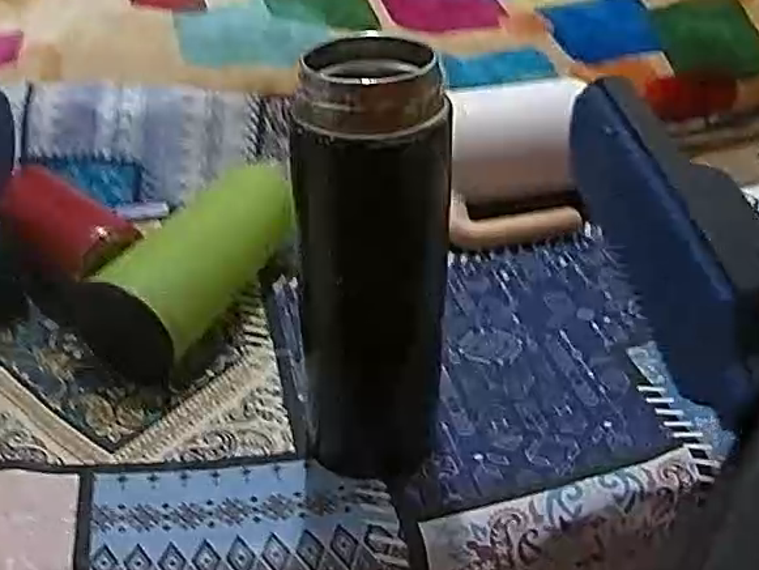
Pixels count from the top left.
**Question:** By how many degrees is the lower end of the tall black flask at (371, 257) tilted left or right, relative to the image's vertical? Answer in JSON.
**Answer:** {"direction": "none", "degrees": 0}

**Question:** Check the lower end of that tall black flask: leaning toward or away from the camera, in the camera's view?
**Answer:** Away

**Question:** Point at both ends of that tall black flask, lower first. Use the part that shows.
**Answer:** (369, 476) and (369, 34)

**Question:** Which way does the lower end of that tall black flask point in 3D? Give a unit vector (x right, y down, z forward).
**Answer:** x=0.00, y=0.82, z=0.57

